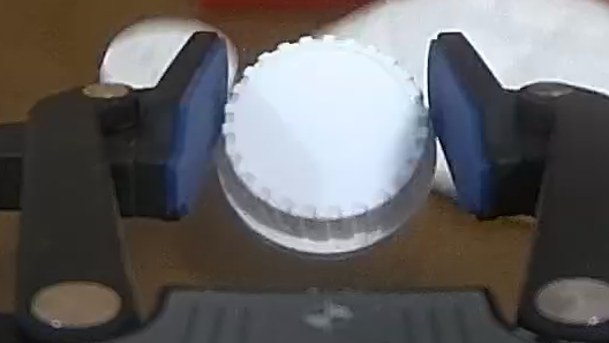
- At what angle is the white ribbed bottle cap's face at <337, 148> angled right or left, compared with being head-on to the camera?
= 2 deg left.
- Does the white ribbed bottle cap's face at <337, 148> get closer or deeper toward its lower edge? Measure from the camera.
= Closer.
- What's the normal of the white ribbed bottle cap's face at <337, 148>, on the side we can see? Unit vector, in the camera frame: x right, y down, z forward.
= (-0.06, -0.40, -0.92)
